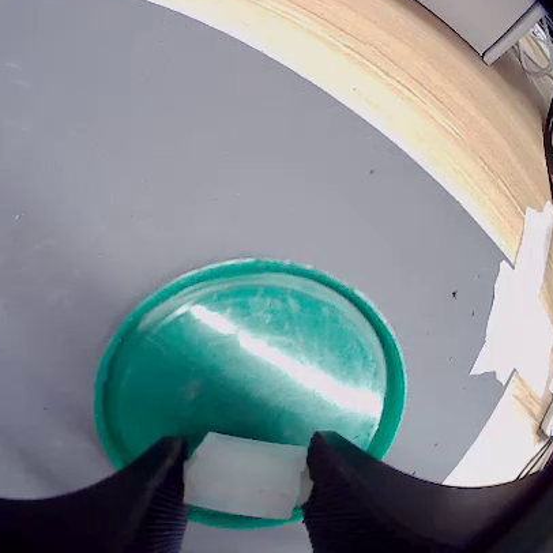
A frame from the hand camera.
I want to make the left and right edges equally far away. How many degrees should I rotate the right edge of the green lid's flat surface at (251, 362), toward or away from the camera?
Turn it toward the camera by 6 deg

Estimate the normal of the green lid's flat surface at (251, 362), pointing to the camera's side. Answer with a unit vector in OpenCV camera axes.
[0.16, -0.05, -0.99]

